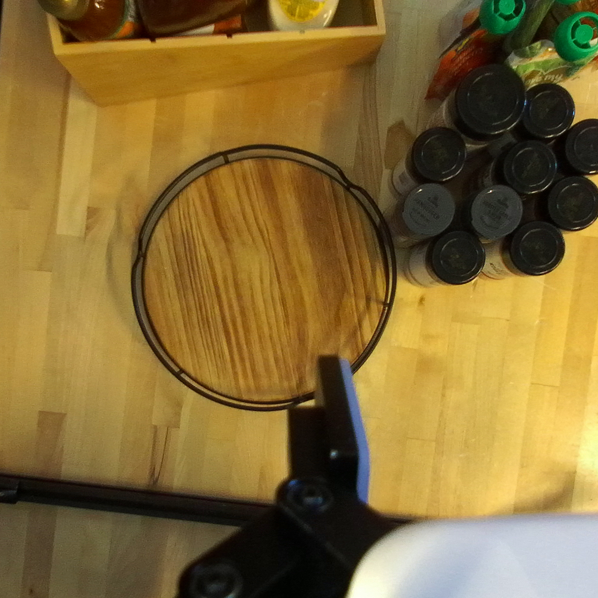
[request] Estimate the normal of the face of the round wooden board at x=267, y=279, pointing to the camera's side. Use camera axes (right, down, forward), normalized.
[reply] [0.04, 0.00, -1.00]
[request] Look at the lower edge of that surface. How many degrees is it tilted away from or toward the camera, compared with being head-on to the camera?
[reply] toward by 2 deg
